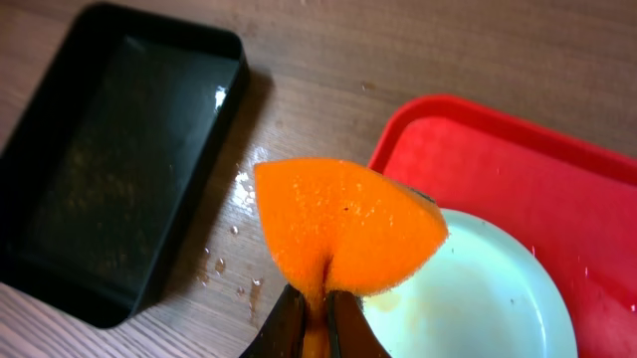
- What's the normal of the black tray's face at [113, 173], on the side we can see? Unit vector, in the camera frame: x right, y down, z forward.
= [-0.13, -0.23, -0.97]
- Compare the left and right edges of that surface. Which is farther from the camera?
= Left
